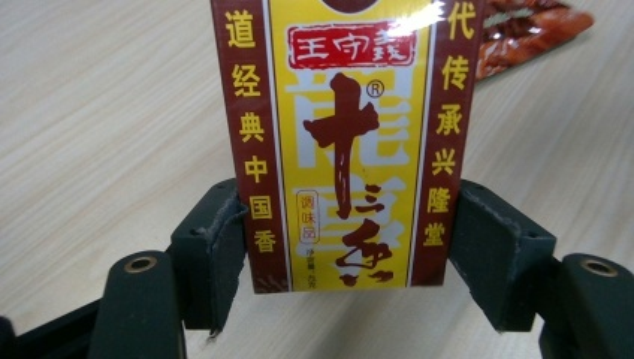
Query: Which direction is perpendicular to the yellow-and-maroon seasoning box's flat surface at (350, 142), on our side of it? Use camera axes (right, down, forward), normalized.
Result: [0.00, 0.36, -0.93]
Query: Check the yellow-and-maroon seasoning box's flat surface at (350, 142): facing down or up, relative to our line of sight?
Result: down
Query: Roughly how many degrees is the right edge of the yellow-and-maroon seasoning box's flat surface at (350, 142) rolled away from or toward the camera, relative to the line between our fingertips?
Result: 0°
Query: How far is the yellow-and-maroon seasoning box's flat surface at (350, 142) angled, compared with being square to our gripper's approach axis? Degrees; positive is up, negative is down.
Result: -4
